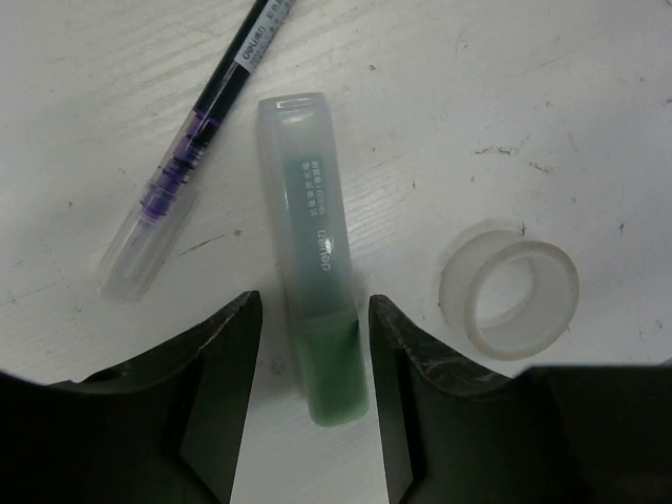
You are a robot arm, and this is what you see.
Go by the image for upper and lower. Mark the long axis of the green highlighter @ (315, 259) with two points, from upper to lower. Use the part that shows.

(291, 95) and (340, 424)

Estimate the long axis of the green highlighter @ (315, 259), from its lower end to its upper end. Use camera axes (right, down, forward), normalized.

(-0.14, -0.97, -0.18)

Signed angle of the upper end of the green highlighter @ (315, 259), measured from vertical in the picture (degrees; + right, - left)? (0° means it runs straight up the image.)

-8

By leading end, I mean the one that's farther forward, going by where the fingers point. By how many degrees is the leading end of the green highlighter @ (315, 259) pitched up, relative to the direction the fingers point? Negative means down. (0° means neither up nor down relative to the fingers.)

50

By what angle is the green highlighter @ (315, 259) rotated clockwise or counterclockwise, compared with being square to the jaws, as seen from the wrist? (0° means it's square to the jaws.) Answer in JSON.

{"direction": "counterclockwise", "degrees": 10}

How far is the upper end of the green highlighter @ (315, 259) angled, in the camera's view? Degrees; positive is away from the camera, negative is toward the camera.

-13

